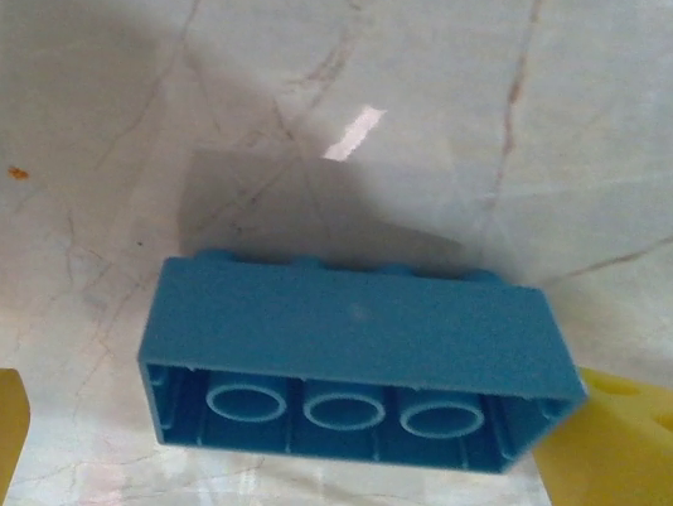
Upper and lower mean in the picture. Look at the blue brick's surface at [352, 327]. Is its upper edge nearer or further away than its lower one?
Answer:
Further away
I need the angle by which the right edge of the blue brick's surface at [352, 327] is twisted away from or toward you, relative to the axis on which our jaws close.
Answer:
4° away
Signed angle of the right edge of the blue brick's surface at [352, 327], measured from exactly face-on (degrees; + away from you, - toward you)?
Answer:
13
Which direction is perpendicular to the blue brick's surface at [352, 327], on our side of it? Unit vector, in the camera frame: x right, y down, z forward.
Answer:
x=0.16, y=-0.58, z=-0.80
